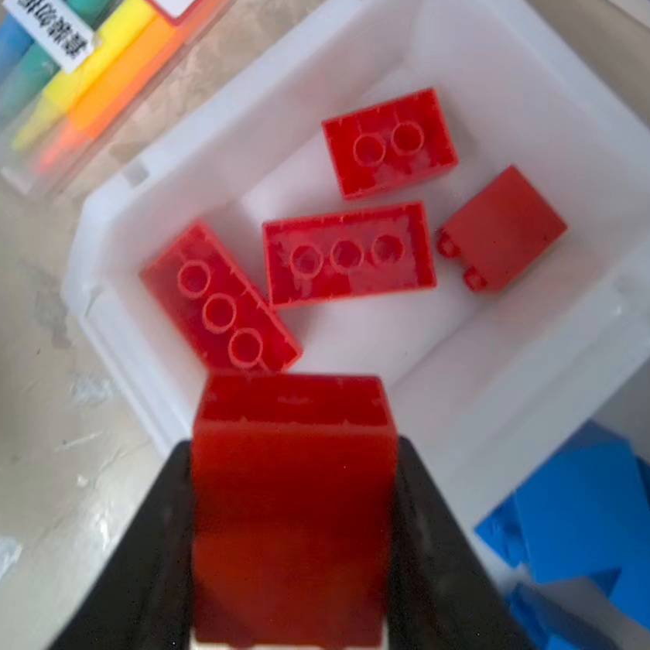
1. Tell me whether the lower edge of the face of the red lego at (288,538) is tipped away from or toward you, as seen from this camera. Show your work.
Normal (right, down, forward): (0.03, 0.36, -0.93)
Result: Away from me
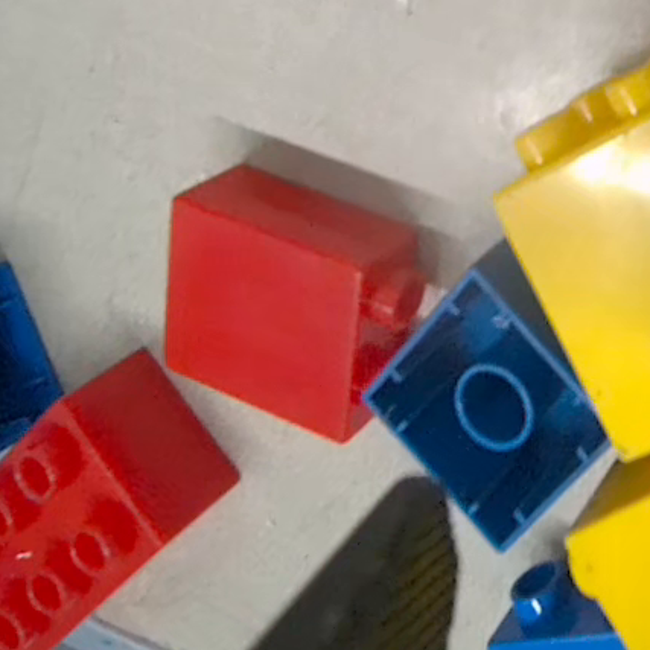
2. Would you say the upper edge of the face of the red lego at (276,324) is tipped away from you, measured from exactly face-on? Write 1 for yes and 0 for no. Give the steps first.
Normal (right, down, forward): (-0.61, 0.43, -0.67)
Result: 0
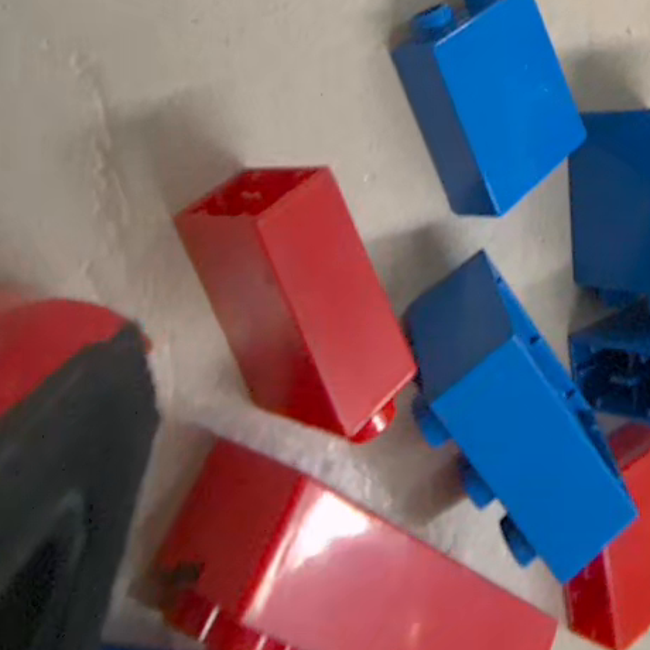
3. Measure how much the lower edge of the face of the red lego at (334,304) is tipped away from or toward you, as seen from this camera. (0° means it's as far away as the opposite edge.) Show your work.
Normal (right, down, forward): (0.50, 0.11, -0.86)
Result: 7° away from me
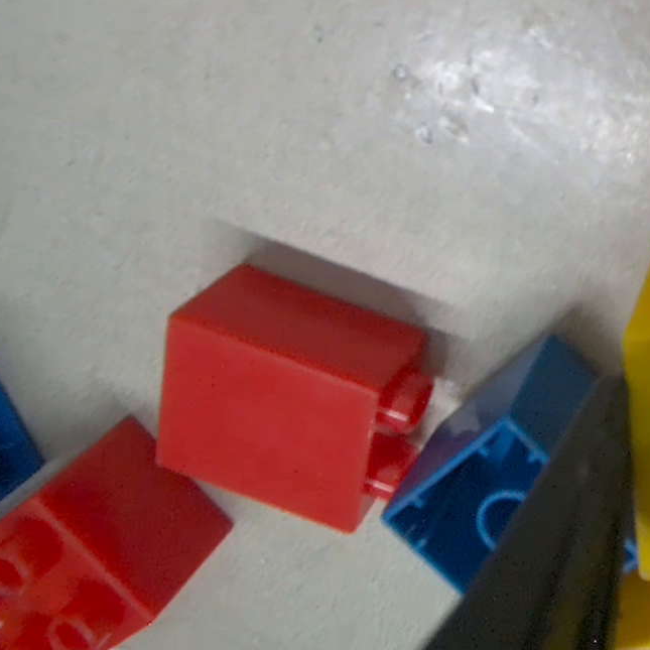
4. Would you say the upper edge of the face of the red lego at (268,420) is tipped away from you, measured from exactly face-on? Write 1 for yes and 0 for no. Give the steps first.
Normal (right, down, forward): (-0.54, 0.53, -0.65)
Result: 0
